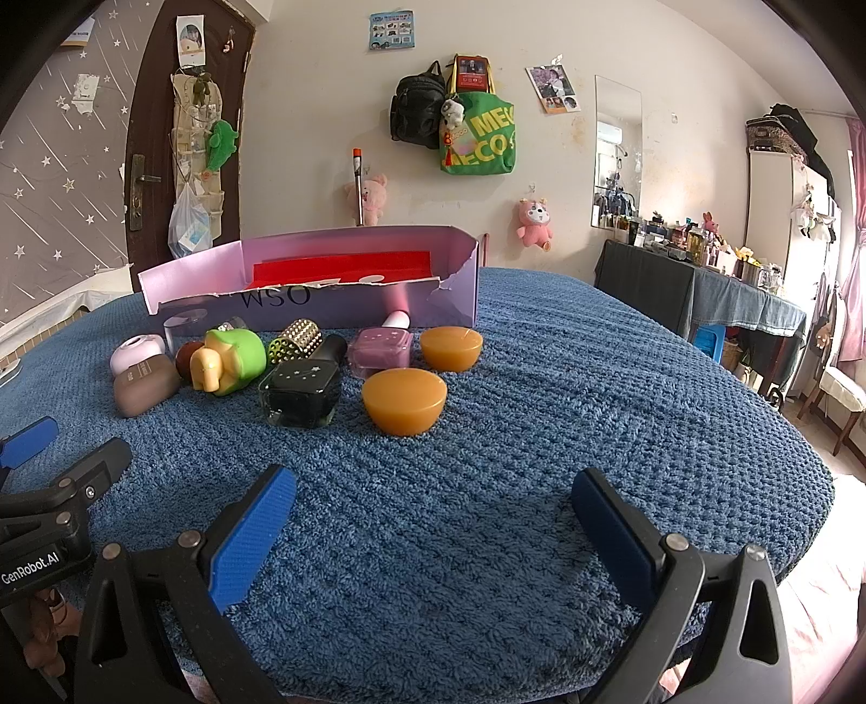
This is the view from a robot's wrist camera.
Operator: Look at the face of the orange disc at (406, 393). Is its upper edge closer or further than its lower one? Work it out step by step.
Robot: Normal (right, down, forward): (0.00, -0.88, -0.48)
Result: Further.
